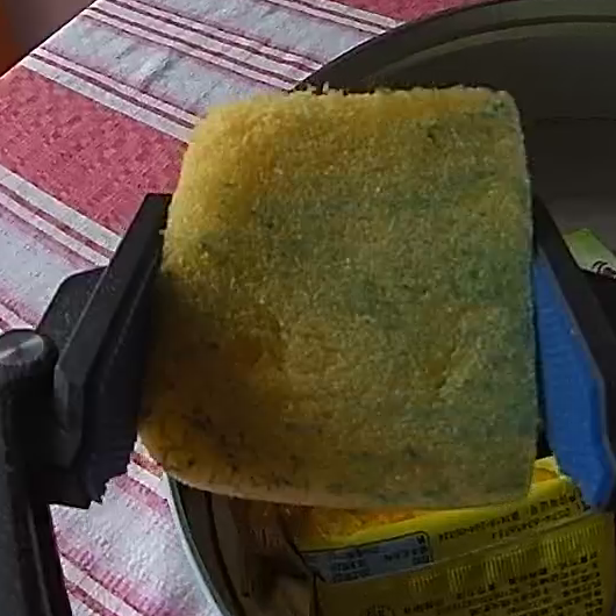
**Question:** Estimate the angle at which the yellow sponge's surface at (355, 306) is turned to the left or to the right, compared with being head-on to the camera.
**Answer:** 0°

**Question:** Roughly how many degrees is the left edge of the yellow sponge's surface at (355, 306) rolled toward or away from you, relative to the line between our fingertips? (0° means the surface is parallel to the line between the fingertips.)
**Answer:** Away from me by 2°

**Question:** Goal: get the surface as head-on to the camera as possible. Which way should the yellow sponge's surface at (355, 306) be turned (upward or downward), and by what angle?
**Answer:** Turn it downward by 15°

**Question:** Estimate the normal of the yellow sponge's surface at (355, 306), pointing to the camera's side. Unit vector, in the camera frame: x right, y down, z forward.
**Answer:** (-0.05, -0.26, -0.96)

